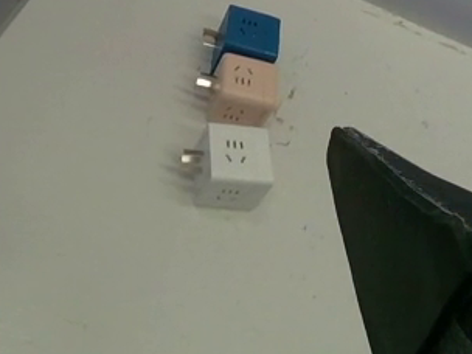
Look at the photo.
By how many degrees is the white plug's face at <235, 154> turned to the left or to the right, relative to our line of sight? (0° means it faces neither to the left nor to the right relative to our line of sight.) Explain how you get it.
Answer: Normal (right, down, forward): [0.30, -0.42, -0.86]
Result: To the right by 19 degrees
